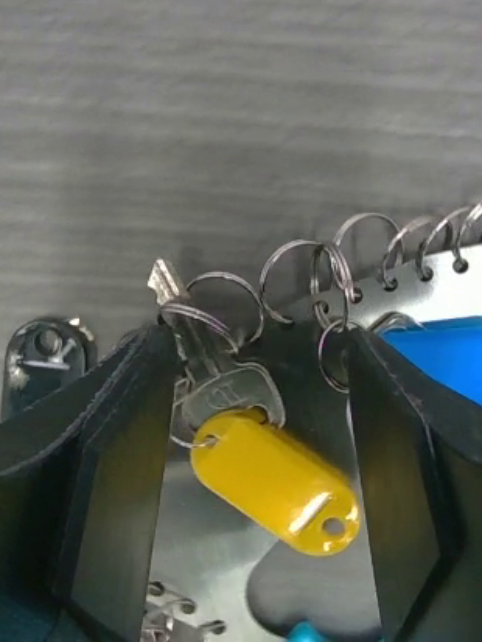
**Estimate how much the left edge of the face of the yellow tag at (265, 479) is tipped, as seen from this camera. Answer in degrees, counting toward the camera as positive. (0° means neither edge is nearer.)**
-2

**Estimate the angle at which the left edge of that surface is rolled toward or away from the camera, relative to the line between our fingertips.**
Away by 2°

